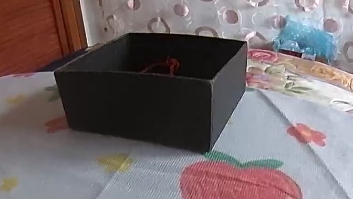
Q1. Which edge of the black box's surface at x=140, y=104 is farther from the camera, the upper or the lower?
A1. Lower.

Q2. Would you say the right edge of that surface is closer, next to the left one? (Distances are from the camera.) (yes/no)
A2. Yes.

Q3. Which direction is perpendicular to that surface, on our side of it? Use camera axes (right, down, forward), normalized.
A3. x=-0.37, y=0.40, z=-0.84

